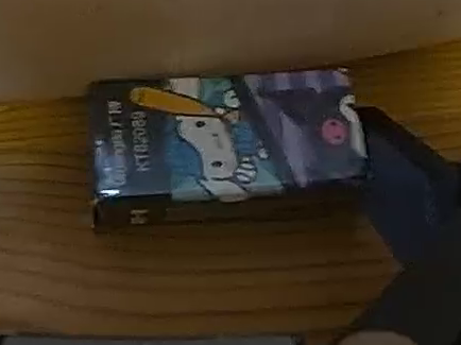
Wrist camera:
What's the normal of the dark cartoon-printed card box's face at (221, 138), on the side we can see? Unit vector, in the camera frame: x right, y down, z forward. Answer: (0.07, -0.40, -0.91)
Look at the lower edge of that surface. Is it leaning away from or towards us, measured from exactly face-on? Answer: towards us
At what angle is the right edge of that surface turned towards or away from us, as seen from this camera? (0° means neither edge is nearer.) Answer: away from us by 4°
